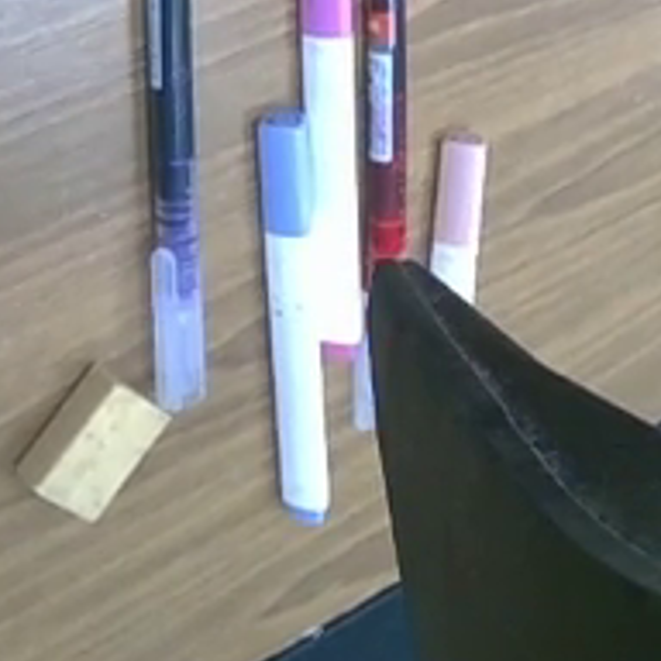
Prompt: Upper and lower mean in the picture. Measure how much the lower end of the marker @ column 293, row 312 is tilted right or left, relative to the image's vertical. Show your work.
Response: Ends: lower column 306, row 522; upper column 279, row 111
Result: Right by 4°

